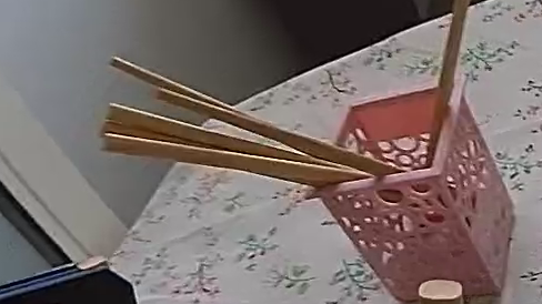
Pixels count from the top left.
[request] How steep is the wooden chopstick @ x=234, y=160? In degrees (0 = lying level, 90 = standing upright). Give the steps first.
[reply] Ends: right x=368, y=181; left x=101, y=139
Axis, left to right (right, down, forward): (0.90, 0.15, 0.42)
Up: (-0.50, -0.73, -0.47)
Result: 49°
